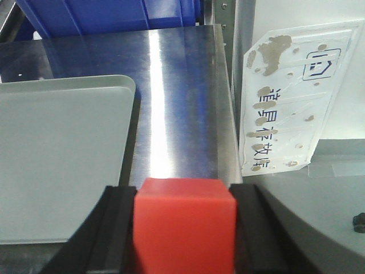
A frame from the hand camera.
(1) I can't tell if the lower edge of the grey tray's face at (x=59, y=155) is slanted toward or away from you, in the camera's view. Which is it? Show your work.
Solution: Normal (right, down, forward): (-0.12, -0.61, -0.78)
Result: Toward me.
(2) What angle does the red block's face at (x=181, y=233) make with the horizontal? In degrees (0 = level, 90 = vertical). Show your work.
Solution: Normal (right, down, forward): (0.05, 0.11, -0.99)
Up: (-0.10, -0.63, -0.77)
Result: 46 degrees.
